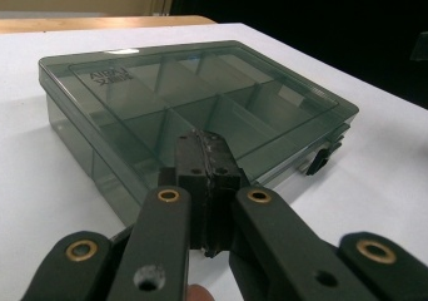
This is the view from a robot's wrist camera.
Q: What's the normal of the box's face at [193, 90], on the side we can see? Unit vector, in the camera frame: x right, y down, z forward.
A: (0.28, -0.77, -0.57)
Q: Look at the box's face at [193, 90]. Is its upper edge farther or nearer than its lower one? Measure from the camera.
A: farther
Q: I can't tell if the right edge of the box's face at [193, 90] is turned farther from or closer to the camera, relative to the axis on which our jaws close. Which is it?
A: farther
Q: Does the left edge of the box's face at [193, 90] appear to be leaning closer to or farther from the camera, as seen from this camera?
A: closer
